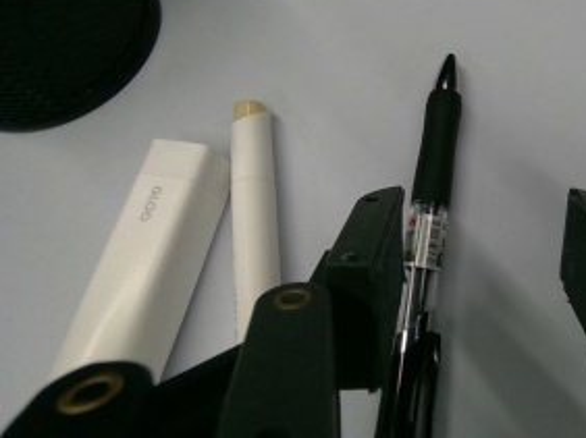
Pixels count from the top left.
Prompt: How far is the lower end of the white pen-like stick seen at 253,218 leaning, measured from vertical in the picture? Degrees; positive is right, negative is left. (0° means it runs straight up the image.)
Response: 1

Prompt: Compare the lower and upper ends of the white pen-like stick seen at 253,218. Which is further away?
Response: Upper.

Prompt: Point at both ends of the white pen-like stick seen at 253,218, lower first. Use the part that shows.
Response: 256,339 and 251,100

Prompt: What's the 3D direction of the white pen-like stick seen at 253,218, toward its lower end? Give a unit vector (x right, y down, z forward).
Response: [0.06, 0.94, -0.33]

